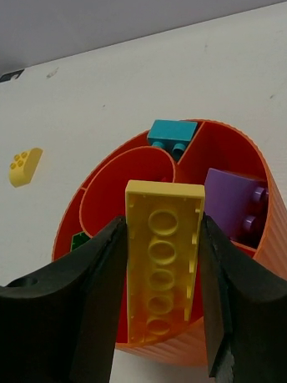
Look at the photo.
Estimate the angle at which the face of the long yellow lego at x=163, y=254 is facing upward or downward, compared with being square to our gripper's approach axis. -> 24° upward
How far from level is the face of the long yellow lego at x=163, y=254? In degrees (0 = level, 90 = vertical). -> 67°
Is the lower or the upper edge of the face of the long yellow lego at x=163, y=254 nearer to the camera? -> the upper edge
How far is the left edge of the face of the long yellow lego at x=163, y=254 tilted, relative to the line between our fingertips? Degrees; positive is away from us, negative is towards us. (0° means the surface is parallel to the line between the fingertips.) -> 0
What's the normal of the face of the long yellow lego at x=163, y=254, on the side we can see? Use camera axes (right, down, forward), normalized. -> x=-0.10, y=0.46, z=-0.88
